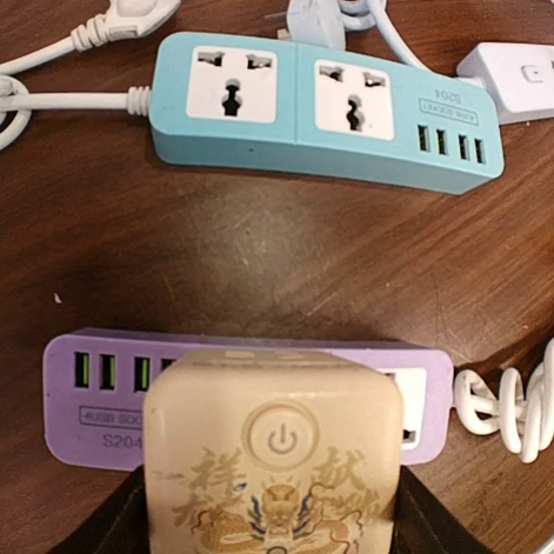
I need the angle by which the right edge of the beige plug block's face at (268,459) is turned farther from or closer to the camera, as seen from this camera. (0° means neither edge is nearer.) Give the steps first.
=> Normal (right, down, forward): (0.13, -0.09, -0.99)
Result: 7 degrees farther
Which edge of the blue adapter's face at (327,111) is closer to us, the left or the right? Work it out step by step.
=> Normal (right, down, forward): (0.19, -0.06, -0.98)
Result: left
